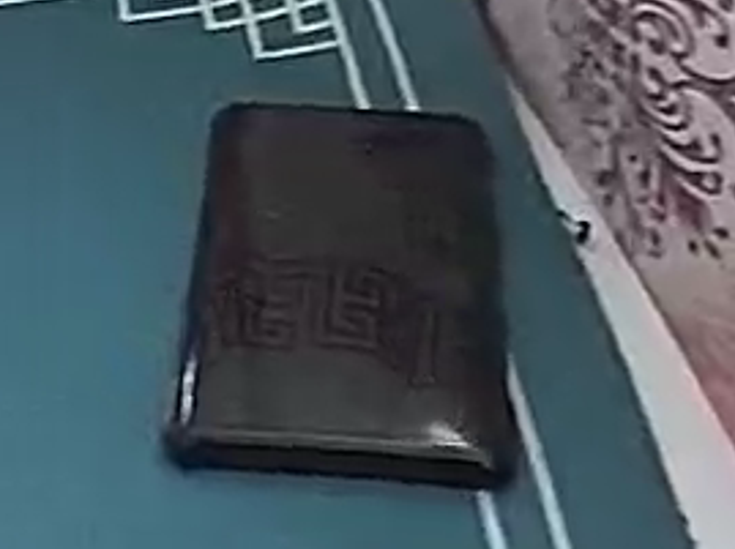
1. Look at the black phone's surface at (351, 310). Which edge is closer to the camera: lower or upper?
the lower edge
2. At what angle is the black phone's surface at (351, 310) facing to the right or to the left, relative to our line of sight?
3° to the right
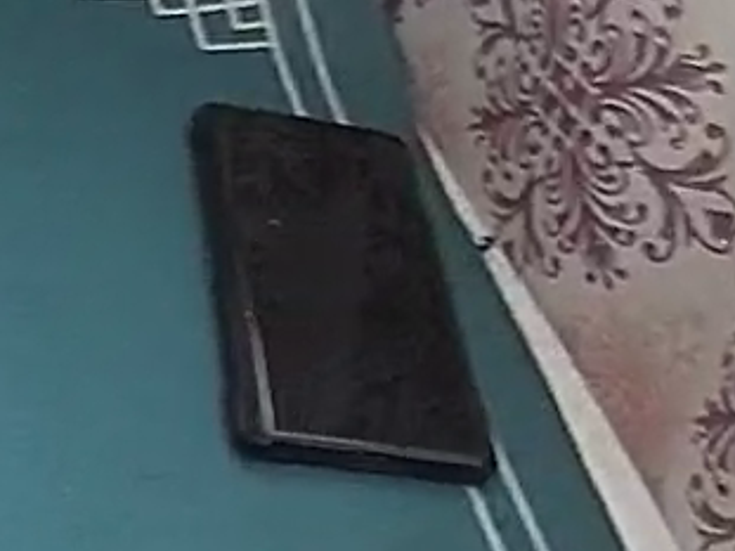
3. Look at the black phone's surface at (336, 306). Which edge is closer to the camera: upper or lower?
the lower edge
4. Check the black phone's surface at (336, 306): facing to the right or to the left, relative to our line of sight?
to the right
